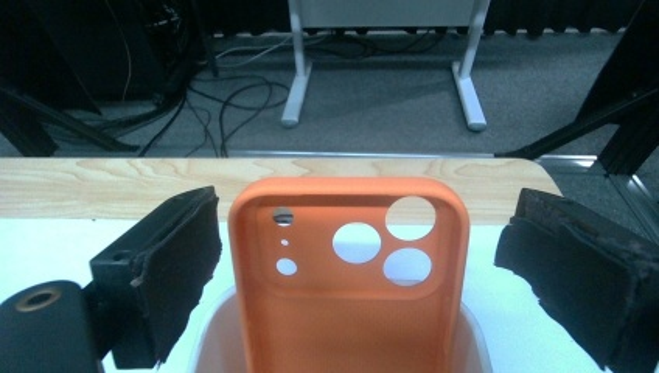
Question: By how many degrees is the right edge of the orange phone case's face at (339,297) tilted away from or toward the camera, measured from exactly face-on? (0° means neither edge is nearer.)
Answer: toward the camera by 1°

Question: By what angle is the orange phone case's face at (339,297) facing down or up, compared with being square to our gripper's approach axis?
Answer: 0°

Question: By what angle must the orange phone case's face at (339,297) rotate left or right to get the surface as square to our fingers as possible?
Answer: turn it right by 3°

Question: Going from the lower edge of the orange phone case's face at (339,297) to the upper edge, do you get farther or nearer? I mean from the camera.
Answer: nearer

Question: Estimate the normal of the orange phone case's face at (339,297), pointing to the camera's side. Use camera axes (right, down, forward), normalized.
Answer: x=-0.04, y=0.32, z=-0.95

